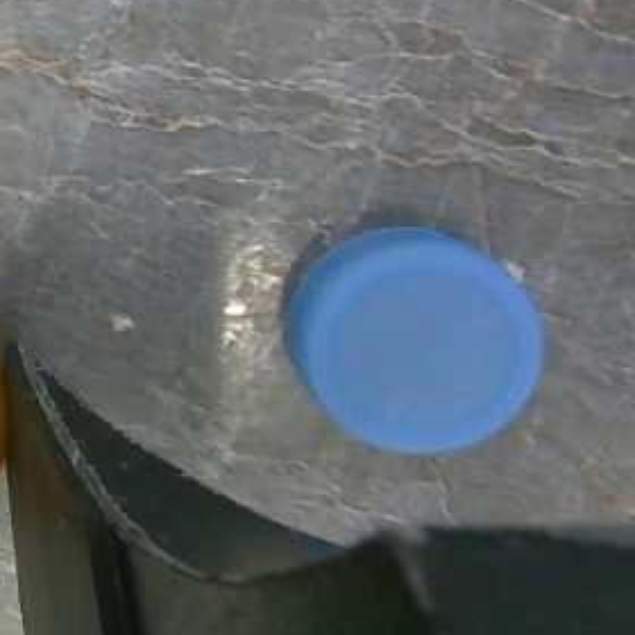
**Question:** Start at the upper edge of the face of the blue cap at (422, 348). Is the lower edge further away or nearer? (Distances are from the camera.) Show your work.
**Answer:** Normal (right, down, forward): (0.14, 0.16, -0.98)
Result: Further away.

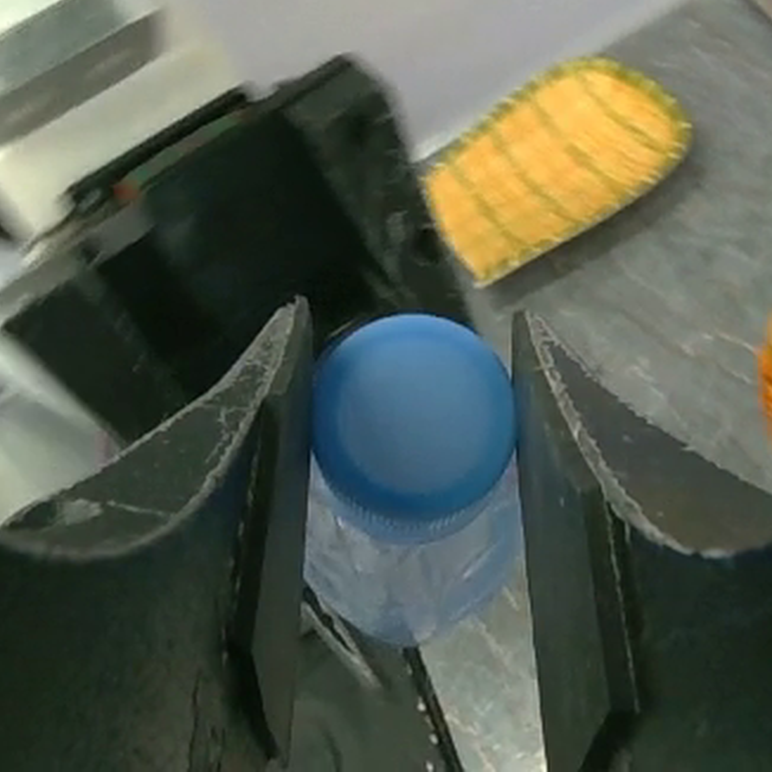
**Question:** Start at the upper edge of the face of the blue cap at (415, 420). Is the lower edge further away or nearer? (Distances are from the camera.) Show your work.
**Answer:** Normal (right, down, forward): (0.04, -0.22, -0.98)
Result: Nearer.

